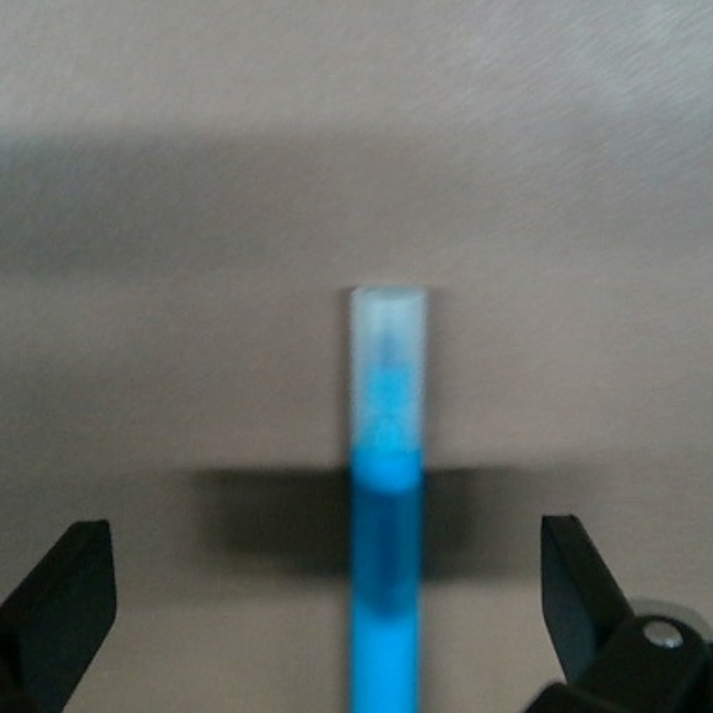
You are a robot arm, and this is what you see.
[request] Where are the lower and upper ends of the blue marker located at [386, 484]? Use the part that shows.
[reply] [381, 712] and [391, 287]
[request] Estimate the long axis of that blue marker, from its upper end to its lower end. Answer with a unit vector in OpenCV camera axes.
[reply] [-0.02, 0.97, 0.23]
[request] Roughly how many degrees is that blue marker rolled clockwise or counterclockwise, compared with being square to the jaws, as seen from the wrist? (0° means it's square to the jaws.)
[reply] Clockwise by 2 deg
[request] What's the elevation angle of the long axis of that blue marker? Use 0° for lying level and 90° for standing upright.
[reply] 5 deg
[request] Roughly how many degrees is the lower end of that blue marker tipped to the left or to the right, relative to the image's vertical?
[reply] To the left by 1 deg
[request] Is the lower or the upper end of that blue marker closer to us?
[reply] The upper end
